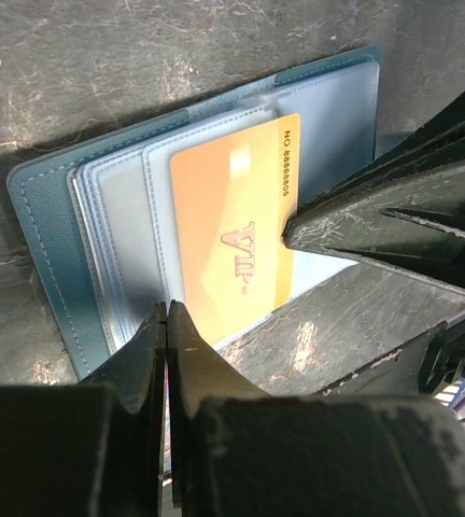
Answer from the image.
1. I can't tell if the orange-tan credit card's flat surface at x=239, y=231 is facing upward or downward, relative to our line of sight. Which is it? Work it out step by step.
Normal (right, down, forward): x=0.64, y=0.39, z=-0.67
Result: Down.
